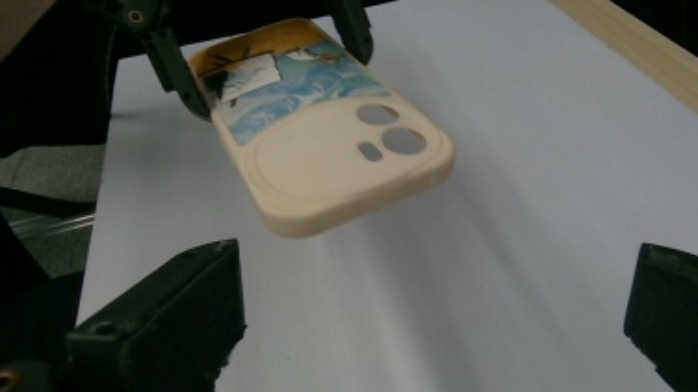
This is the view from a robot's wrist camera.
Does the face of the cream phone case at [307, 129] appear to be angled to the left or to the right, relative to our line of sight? left
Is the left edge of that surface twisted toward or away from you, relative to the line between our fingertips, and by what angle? 4° away
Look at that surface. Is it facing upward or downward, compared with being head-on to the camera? up
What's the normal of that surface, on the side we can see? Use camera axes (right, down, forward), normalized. x=-0.13, y=-0.68, z=-0.72
